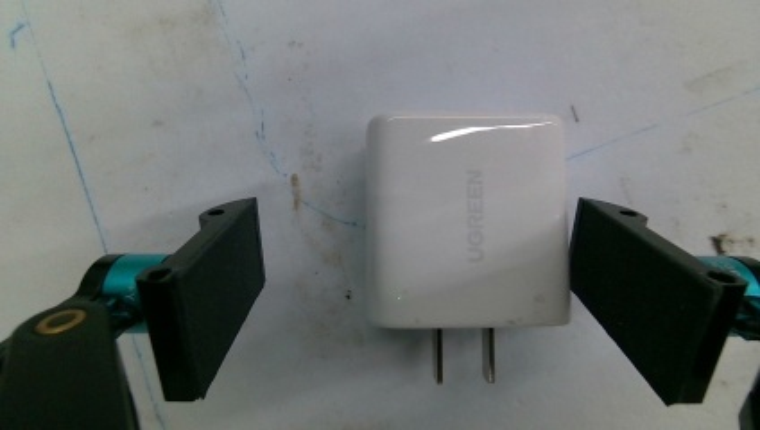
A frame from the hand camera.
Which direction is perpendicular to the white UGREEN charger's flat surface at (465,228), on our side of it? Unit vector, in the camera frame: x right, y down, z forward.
[0.02, -0.05, -1.00]

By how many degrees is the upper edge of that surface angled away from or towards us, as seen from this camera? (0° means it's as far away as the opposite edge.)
Away from us by 1 degree

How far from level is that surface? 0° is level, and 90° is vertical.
2 degrees

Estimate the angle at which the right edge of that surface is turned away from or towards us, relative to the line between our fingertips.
Away from us by 1 degree

